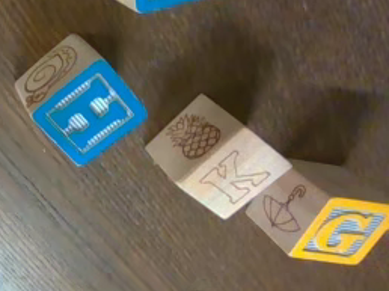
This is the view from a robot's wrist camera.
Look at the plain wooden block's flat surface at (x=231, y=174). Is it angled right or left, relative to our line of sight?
Right
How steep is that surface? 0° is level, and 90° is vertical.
1 degree
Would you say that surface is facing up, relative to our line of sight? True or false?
False
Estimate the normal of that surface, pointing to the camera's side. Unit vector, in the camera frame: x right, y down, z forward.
[0.45, 0.47, -0.76]
